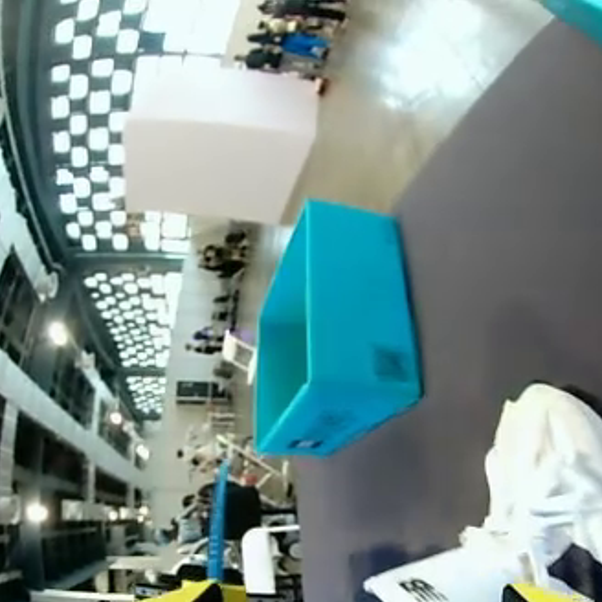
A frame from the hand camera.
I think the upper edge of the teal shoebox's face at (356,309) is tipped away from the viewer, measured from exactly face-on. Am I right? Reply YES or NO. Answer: YES
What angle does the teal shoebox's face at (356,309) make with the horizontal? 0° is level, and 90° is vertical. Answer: 90 degrees
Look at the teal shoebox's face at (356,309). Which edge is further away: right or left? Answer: right
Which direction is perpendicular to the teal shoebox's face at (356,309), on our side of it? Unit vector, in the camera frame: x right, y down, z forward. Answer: (0.27, -0.54, -0.80)
